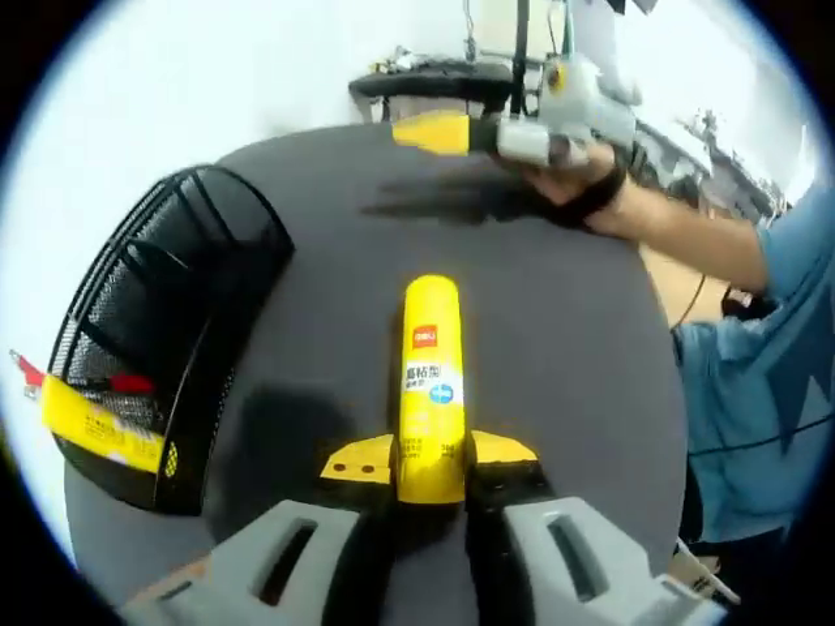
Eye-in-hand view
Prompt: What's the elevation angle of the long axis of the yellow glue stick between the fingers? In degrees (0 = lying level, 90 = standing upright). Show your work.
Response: Ends: lower 430,504; upper 434,274
Axis, upper to lower (right, down, forward): (-0.04, 0.82, -0.57)
Up: (-0.06, -0.55, -0.84)
Result: 2 deg

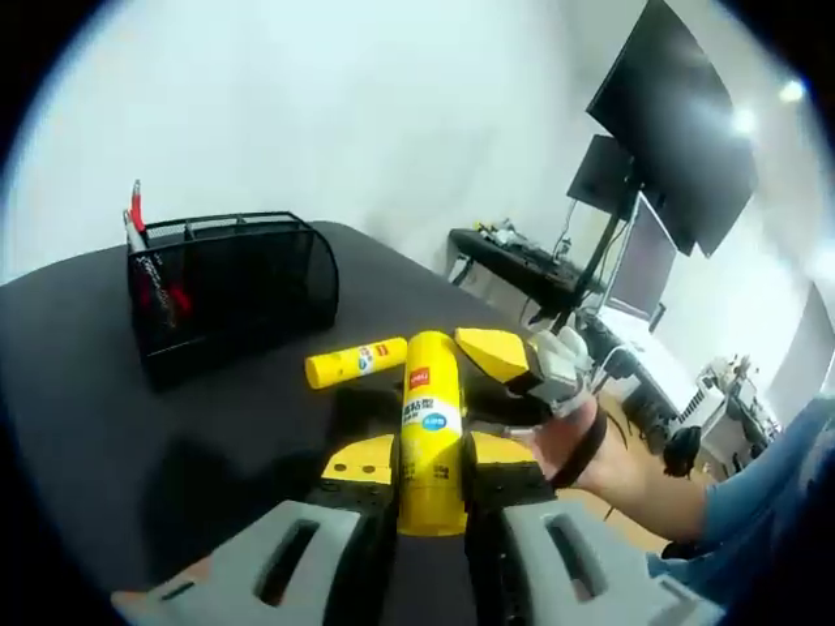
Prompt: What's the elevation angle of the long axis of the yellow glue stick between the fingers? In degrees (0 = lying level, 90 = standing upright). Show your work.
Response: Ends: upper 433,331; lower 431,535
Axis, lower to upper (right, down, forward): (0.04, -0.63, 0.78)
Up: (0.32, -0.83, -0.46)
Result: 10 deg

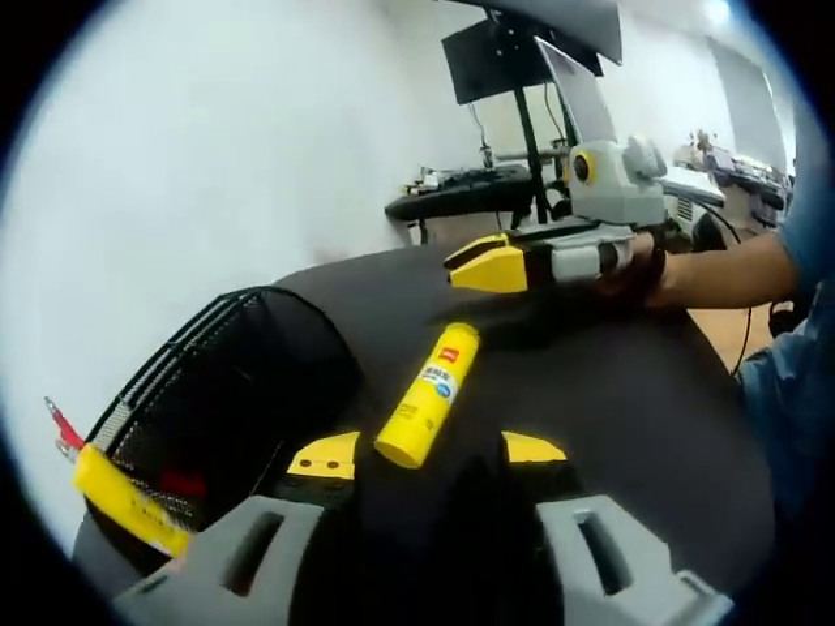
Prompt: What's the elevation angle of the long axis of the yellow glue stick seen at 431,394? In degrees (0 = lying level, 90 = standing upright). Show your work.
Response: Ends: upper 468,324; lower 391,461
Axis, lower to upper (right, down, forward): (0.44, -0.56, 0.70)
Up: (-0.26, -0.82, -0.50)
Result: 0 deg

